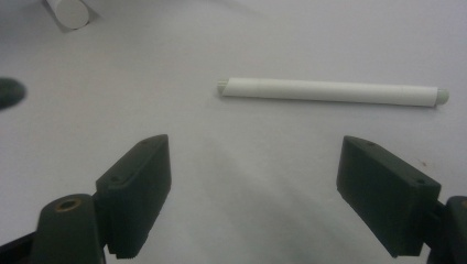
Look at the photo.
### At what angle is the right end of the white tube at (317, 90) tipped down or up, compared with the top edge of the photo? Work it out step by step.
Ends: right (448, 97); left (218, 86)
Result: Down by 3 degrees.

